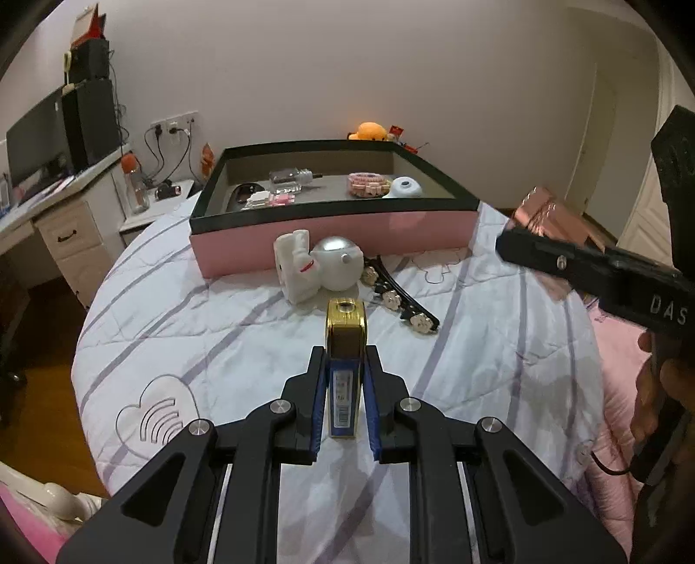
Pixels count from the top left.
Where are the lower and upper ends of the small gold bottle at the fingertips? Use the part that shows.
(x=343, y=438) and (x=345, y=298)
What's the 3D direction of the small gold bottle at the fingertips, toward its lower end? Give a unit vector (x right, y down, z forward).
(-0.01, 0.95, 0.30)
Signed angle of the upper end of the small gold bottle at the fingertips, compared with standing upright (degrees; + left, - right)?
7
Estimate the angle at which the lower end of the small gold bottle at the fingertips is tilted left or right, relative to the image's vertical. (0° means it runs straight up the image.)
1 degree left
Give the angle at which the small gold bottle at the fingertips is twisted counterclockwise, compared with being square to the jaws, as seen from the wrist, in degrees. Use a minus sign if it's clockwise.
0
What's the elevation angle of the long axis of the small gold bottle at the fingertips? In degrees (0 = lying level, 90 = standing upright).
66 degrees
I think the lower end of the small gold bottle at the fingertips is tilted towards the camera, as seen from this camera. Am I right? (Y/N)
N
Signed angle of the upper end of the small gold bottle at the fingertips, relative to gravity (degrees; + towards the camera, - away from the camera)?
-23
